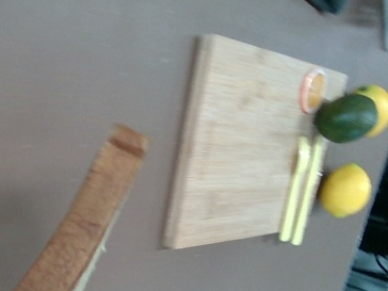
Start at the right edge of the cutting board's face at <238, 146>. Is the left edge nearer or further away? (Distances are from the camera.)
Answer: Nearer.
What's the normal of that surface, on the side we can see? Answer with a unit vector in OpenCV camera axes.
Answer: x=0.78, y=0.15, z=-0.60
